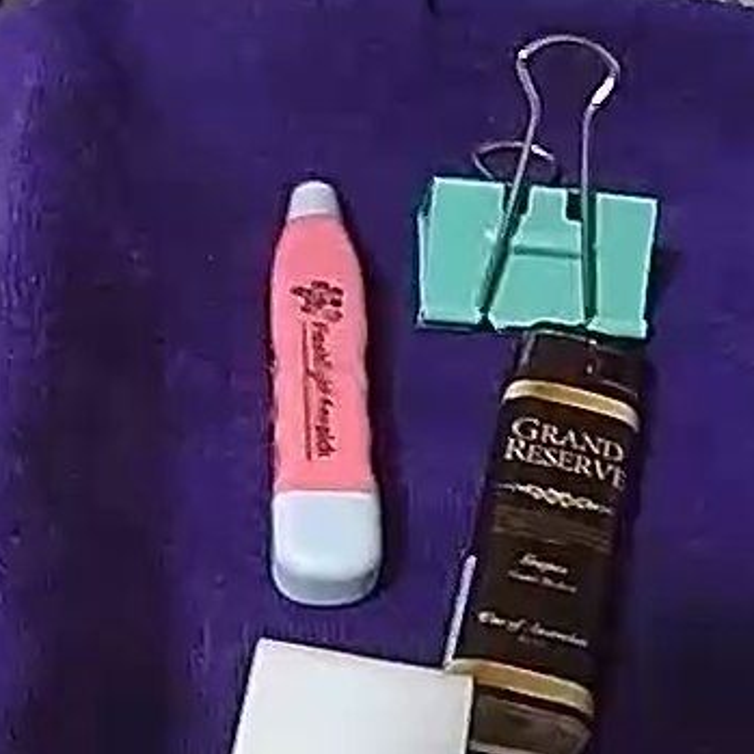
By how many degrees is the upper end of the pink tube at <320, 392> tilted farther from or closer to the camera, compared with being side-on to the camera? Farther by 43°
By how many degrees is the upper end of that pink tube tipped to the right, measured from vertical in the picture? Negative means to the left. -2
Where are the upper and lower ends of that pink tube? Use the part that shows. <314, 182> and <330, 604>
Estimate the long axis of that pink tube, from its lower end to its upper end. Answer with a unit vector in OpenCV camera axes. (-0.06, -0.74, 0.67)
